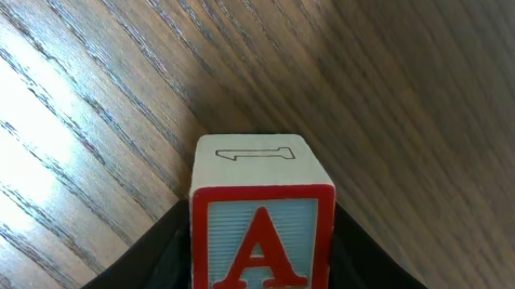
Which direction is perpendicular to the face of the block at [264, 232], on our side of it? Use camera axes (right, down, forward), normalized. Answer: [0.12, 0.29, -0.95]
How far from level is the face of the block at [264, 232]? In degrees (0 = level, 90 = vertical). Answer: 6°.
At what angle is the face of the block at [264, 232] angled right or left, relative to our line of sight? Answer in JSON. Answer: {"direction": "right", "degrees": 9}
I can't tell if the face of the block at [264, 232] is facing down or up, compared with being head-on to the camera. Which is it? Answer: Down.
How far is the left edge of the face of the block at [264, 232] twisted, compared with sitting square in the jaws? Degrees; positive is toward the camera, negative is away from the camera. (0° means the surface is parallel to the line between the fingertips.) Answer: 6
